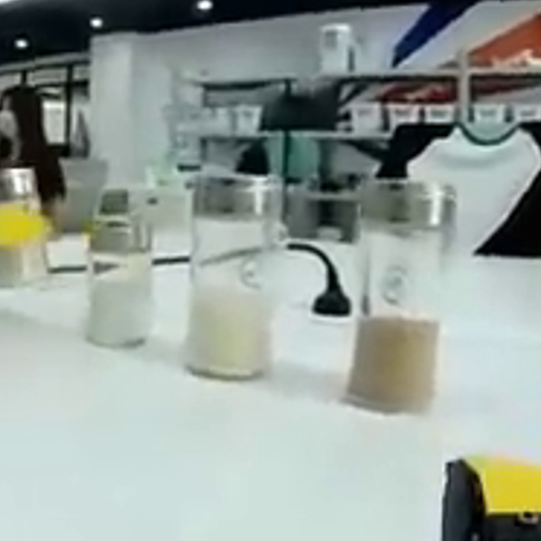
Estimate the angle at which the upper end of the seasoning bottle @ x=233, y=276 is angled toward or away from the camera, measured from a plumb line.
1° away from the camera
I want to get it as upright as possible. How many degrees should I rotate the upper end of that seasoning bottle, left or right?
0°
